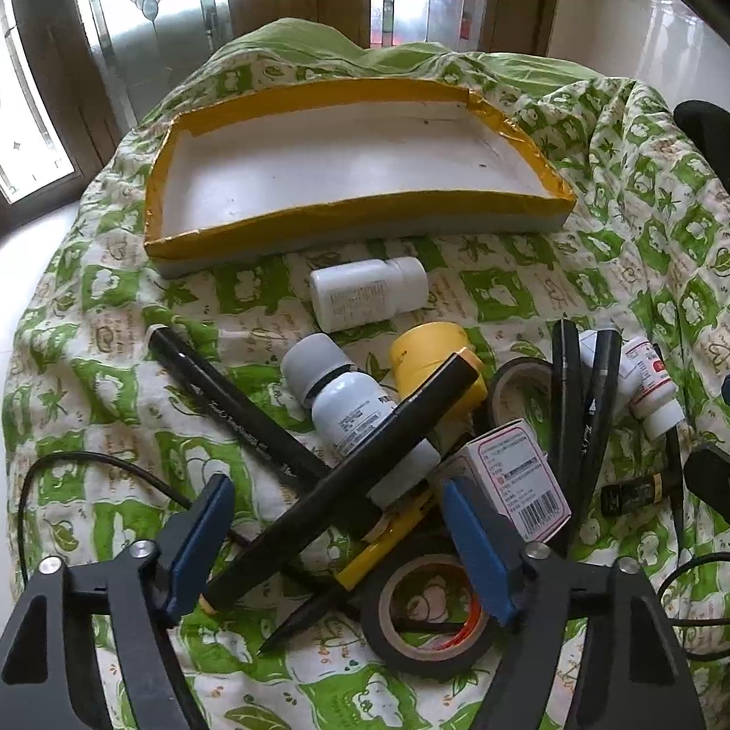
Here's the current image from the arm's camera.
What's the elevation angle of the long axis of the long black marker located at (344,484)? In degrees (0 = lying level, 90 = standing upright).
15 degrees
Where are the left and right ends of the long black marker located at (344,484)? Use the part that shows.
(205,602) and (474,355)
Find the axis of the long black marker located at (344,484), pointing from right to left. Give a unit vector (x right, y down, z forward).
x=-0.71, y=0.68, z=-0.14
